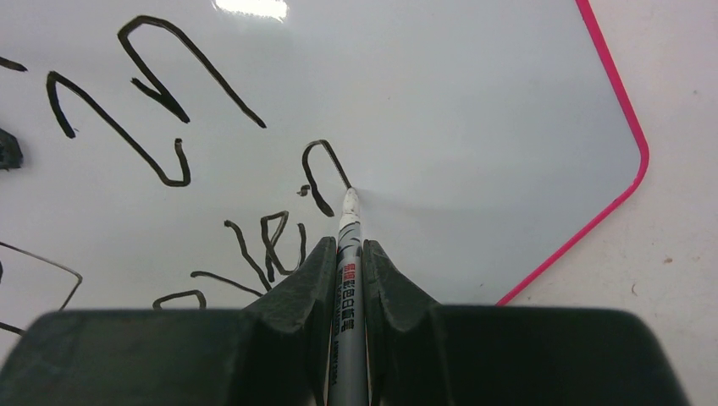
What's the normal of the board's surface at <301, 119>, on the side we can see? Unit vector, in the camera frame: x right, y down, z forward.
[0.25, 0.36, -0.90]

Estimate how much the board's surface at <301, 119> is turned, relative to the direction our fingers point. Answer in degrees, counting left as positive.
-16

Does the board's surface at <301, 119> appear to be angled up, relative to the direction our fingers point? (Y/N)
Y

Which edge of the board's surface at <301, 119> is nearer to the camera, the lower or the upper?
The upper edge

